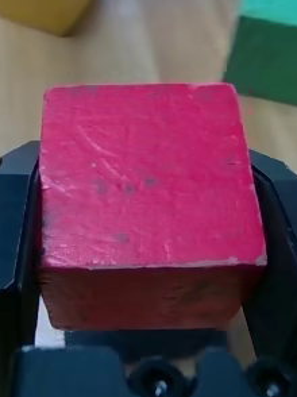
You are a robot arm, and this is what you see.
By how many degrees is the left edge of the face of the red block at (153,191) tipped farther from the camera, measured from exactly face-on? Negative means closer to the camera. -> -5
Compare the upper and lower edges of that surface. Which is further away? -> the upper edge
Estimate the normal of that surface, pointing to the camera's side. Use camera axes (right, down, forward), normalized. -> (0.06, -0.45, -0.89)
